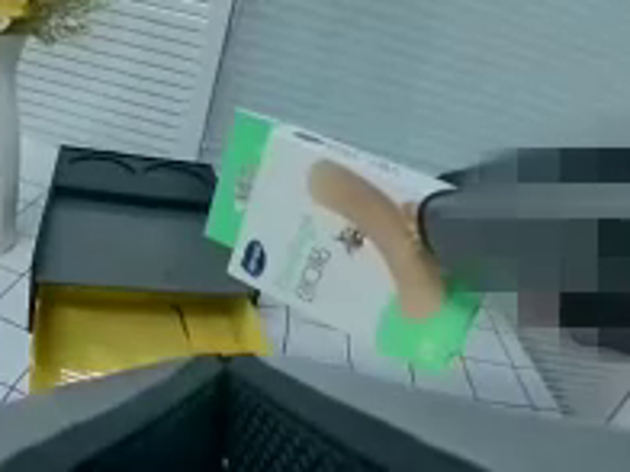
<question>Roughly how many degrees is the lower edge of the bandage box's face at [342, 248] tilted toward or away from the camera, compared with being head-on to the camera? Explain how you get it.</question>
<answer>Normal (right, down, forward): [-0.33, 0.29, -0.90]
Result: 19 degrees away</answer>
